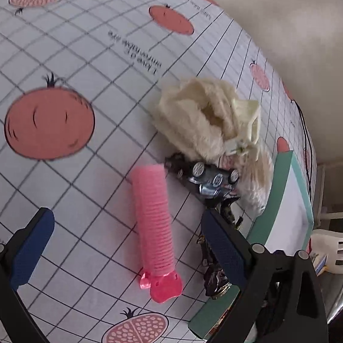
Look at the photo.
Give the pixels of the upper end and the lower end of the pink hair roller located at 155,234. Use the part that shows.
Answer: 146,165 and 161,302
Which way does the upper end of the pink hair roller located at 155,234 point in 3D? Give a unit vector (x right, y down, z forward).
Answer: [-0.15, -0.99, 0.04]
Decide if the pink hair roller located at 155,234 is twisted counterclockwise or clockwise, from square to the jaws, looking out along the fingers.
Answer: counterclockwise
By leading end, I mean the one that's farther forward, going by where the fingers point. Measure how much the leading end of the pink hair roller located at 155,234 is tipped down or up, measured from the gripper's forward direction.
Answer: 66 deg up
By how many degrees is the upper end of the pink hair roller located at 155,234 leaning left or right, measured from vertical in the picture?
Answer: 7 deg left
